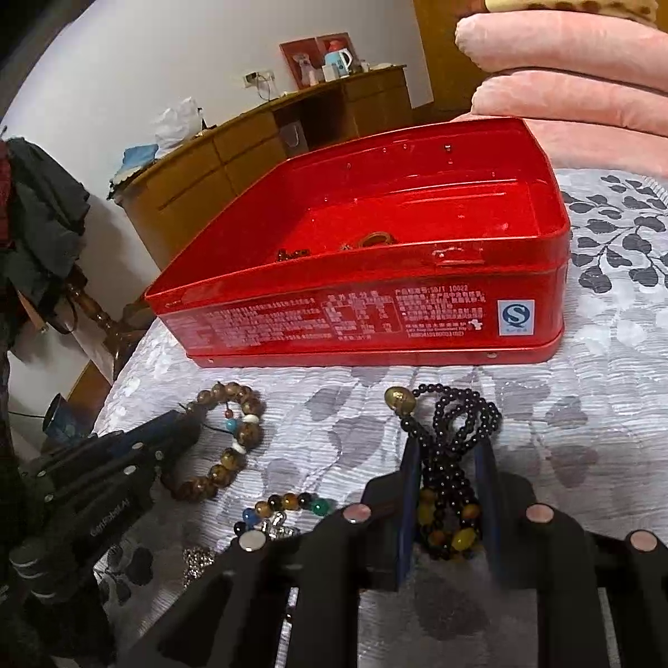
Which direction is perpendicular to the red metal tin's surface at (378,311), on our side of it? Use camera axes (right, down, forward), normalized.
(-0.31, 0.72, -0.62)

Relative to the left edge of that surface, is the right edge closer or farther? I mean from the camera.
Closer.

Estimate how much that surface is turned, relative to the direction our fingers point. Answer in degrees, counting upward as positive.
-37

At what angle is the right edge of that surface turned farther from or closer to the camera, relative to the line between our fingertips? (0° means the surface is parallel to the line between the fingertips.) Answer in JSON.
{"direction": "closer", "degrees": 6}

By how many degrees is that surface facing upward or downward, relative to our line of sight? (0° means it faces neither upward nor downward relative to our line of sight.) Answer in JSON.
{"direction": "down", "degrees": 44}

